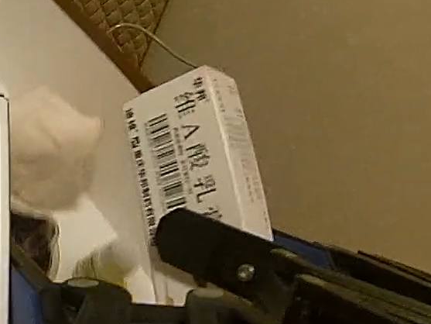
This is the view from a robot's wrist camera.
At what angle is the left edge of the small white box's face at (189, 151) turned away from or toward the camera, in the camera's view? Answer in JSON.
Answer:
{"direction": "away", "degrees": 27}
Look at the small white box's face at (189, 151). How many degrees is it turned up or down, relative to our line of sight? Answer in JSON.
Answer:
{"direction": "up", "degrees": 5}
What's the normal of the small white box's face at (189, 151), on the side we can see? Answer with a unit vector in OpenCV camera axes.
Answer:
x=-0.42, y=-0.06, z=-0.91
